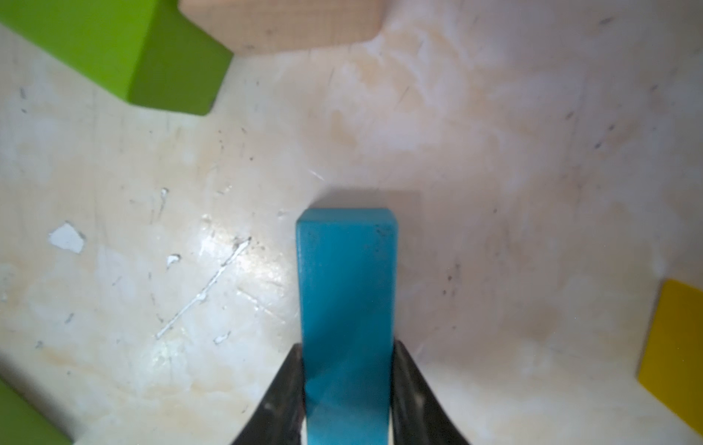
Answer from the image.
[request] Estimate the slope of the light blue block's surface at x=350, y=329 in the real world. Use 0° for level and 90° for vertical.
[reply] 3°
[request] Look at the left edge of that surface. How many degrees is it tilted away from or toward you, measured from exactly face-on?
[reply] 0°
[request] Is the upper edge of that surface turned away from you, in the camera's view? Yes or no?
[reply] no
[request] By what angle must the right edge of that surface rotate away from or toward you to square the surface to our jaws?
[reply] 0°
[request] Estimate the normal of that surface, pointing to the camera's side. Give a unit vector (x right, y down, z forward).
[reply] x=0.00, y=0.23, z=-0.97
